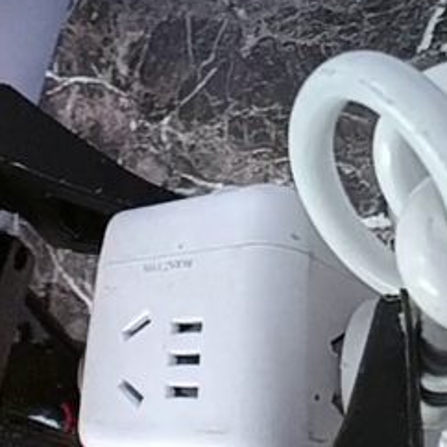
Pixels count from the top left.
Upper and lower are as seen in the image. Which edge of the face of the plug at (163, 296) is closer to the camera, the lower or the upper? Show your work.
Normal (right, down, forward): [-0.63, -0.36, -0.68]
Result: The lower edge
